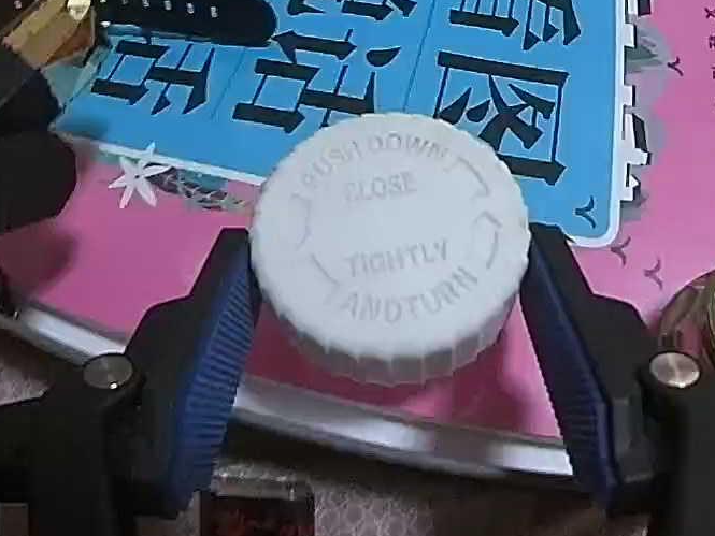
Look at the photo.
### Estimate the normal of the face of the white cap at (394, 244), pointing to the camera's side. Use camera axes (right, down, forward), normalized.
x=-0.08, y=-0.39, z=-0.92

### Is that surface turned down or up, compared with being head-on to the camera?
up

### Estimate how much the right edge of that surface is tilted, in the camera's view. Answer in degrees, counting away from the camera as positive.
-2

